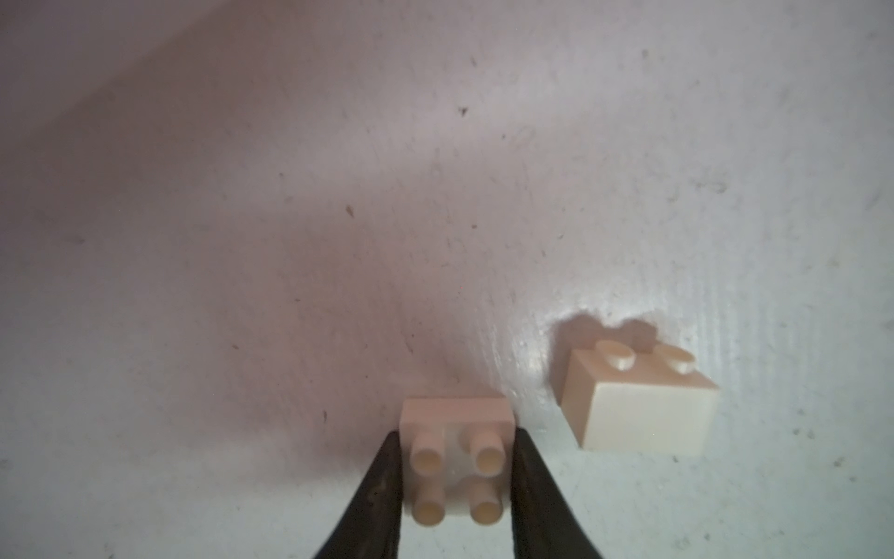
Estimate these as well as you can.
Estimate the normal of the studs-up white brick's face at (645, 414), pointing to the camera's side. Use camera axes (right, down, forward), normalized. [-0.03, 0.32, -0.95]
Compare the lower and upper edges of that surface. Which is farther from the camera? Lower.
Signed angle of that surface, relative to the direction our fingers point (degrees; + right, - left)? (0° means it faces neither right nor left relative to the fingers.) -2
